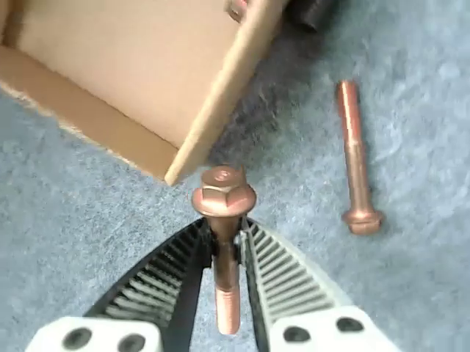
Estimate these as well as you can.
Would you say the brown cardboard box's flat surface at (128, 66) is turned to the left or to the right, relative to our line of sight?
Left.
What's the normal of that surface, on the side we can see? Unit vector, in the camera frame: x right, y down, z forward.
(-0.19, 0.26, -0.95)
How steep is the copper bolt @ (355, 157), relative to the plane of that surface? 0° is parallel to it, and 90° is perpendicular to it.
6°.
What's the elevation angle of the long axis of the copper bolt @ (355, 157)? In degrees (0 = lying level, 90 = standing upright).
6°.
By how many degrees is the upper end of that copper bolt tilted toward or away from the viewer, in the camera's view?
Toward by 7°.
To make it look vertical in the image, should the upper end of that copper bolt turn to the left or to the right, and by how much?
Turn it right by 7°.
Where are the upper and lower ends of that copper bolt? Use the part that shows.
(345, 80) and (365, 234)
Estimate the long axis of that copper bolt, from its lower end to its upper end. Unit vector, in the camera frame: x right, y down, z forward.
(-0.17, -0.98, -0.12)
